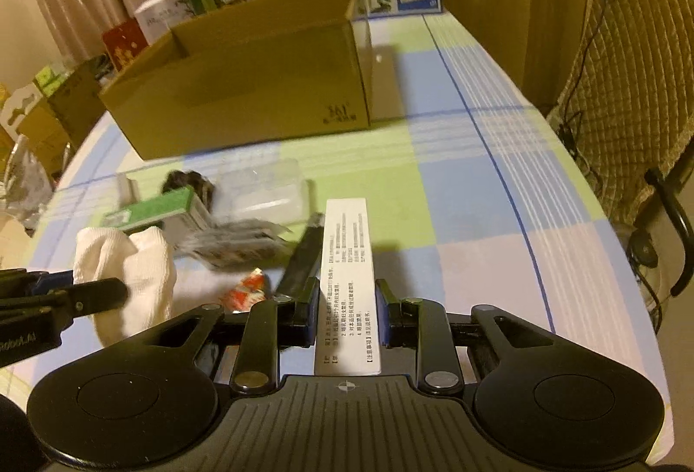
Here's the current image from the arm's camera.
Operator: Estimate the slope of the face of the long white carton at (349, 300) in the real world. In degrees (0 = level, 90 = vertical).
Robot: 19 deg.
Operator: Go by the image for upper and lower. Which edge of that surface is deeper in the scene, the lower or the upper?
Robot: The upper edge.
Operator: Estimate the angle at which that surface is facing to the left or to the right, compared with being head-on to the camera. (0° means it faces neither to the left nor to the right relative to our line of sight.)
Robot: To the left by 1 deg.
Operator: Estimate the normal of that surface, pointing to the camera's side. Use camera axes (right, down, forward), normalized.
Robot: x=-0.02, y=-0.78, z=-0.62
